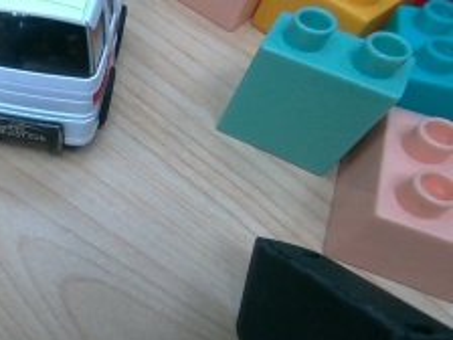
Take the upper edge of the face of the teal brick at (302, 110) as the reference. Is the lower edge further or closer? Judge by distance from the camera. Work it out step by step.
Normal (right, down, forward): [-0.31, 0.66, -0.69]
Result: further
